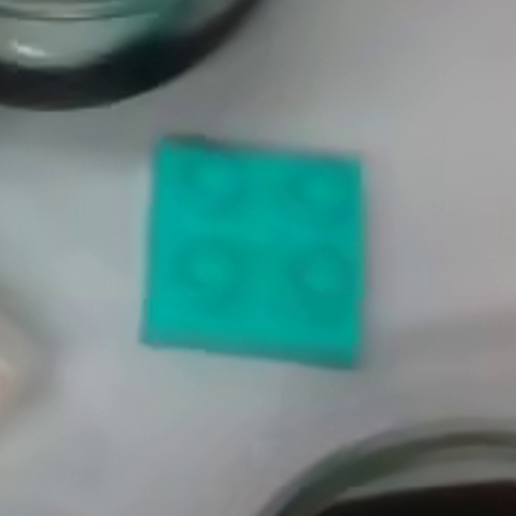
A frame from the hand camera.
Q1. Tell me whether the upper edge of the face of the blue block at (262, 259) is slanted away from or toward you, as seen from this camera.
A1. away

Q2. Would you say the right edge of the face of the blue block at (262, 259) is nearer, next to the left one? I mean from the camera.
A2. no

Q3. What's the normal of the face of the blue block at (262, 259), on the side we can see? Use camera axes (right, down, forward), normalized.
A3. x=0.14, y=-0.34, z=-0.93

